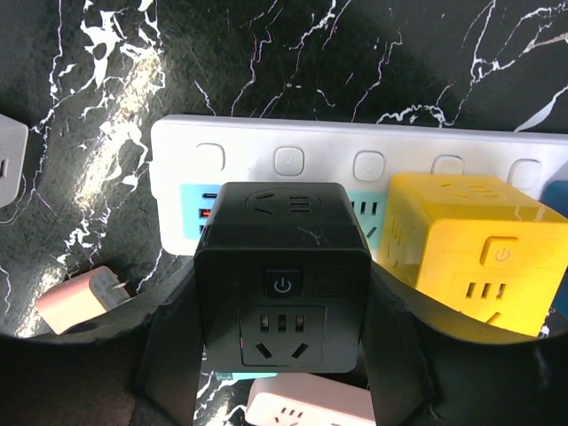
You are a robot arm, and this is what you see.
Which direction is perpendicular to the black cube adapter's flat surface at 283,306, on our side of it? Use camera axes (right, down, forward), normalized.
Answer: x=0.00, y=0.33, z=-0.94
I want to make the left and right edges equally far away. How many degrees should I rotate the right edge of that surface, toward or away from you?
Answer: 0°
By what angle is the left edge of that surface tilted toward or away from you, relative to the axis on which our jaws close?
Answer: 1° toward me
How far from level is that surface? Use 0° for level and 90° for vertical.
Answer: 2°
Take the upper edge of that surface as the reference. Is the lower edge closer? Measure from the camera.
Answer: no
